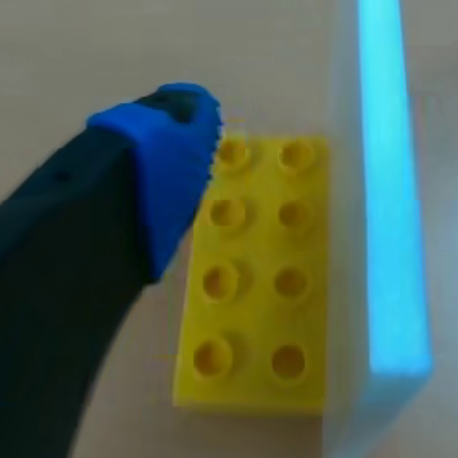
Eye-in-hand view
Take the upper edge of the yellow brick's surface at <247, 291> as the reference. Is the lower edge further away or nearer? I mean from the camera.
nearer

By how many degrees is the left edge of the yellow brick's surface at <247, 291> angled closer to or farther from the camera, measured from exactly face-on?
5° farther

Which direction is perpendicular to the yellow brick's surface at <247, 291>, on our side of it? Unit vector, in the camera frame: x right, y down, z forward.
x=-0.11, y=-0.32, z=-0.94

